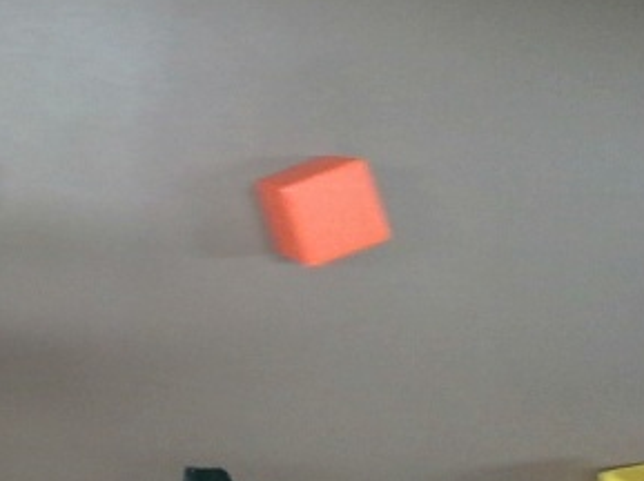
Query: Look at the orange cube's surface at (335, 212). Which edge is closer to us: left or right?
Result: left
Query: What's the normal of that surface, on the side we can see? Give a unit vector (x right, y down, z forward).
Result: [0.37, 0.09, -0.92]
